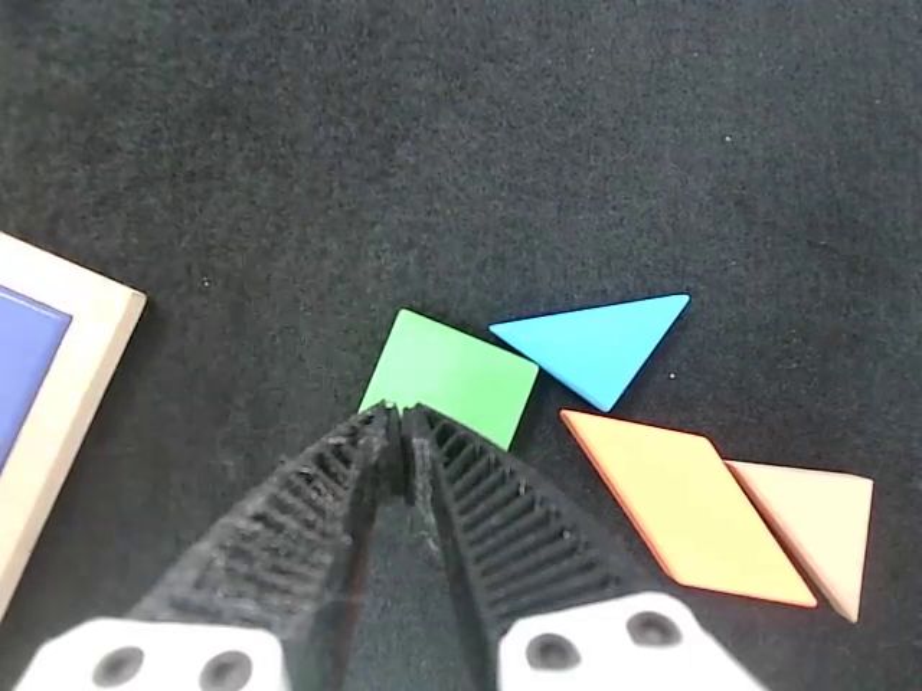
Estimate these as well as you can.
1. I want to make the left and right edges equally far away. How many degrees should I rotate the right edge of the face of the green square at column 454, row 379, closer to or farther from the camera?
turn it 2 degrees closer to the camera
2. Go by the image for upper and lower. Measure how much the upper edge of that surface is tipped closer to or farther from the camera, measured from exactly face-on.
0 degrees
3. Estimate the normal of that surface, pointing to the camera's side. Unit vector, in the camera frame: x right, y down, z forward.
[0.04, -0.05, -1.00]
